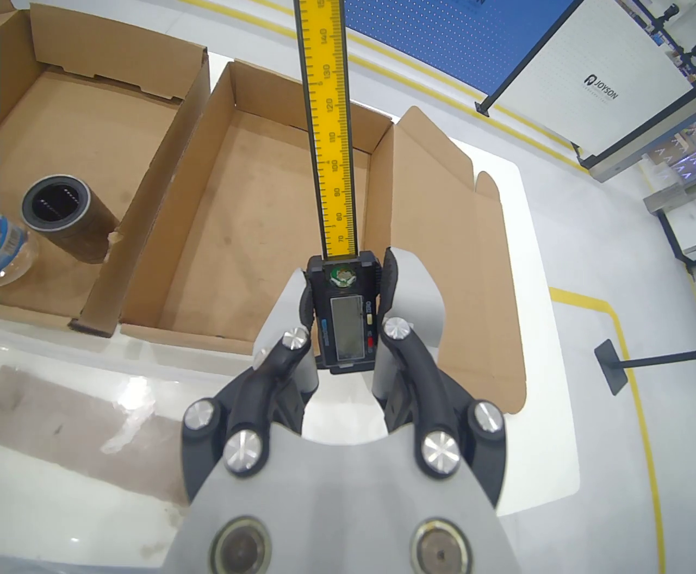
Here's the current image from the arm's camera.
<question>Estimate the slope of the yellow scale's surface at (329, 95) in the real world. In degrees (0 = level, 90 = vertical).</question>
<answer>49°</answer>
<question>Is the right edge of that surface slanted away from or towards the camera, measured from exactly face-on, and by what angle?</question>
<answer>away by 2°</answer>
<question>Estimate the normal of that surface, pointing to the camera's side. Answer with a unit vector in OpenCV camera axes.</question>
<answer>[0.09, 0.52, -0.85]</answer>
